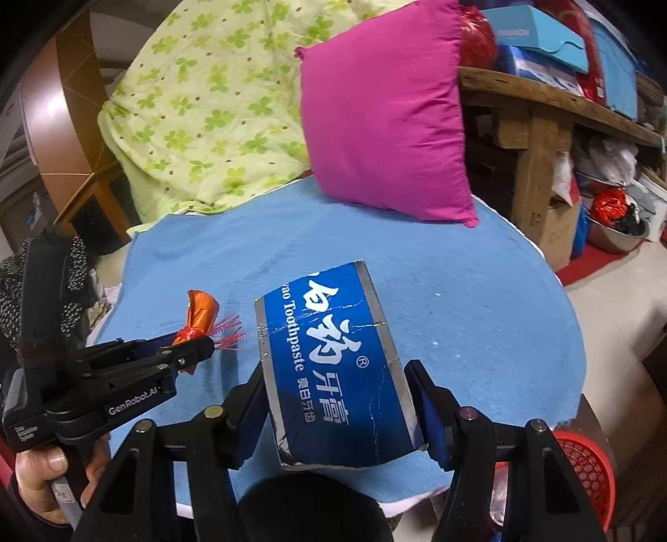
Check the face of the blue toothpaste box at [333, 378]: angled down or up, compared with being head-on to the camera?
Up
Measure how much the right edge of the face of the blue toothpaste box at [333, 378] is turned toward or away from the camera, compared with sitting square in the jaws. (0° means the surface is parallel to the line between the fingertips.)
6 degrees toward the camera
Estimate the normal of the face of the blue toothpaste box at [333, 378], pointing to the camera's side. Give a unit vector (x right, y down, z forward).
x=-0.11, y=-0.60, z=-0.79
